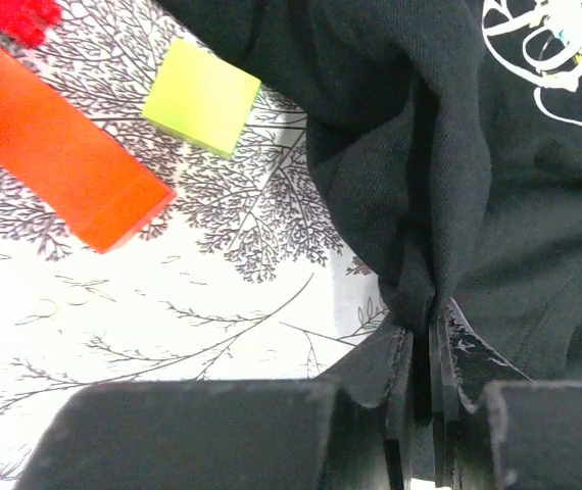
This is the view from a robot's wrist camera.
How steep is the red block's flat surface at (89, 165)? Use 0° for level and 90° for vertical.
12°
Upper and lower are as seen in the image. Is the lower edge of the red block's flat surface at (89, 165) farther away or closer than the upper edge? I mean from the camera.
closer
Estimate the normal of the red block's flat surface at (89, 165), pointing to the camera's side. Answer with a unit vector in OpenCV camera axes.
x=-0.01, y=-0.08, z=-1.00
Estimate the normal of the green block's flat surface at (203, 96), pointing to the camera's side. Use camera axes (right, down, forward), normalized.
x=0.08, y=0.12, z=-0.99
